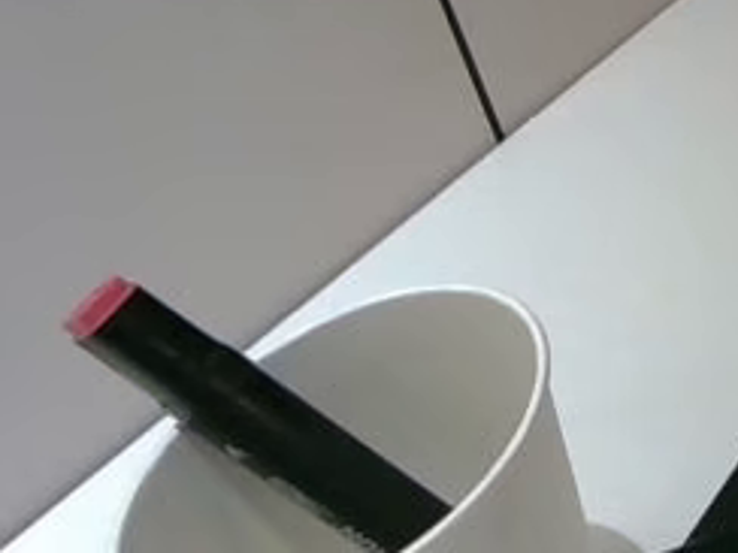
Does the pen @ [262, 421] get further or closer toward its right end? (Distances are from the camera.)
Further.

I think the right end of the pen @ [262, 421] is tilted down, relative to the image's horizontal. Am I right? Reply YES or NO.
YES

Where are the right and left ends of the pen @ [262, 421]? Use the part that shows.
[429, 539] and [87, 299]

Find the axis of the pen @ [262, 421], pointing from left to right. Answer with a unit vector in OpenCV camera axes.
x=0.75, y=0.63, z=0.22

